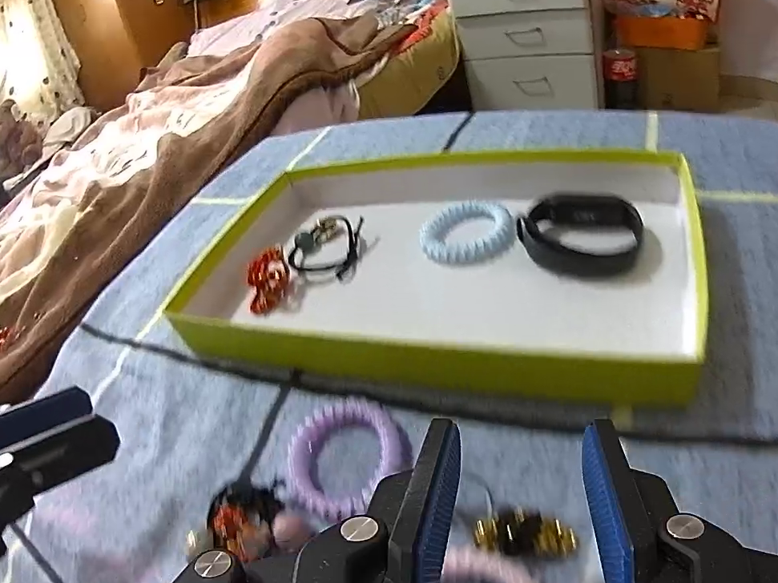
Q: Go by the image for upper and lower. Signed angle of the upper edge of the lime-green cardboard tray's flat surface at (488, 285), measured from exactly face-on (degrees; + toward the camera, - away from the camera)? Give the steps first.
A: Normal (right, down, forward): x=-0.31, y=-0.72, z=-0.62
Result: -48
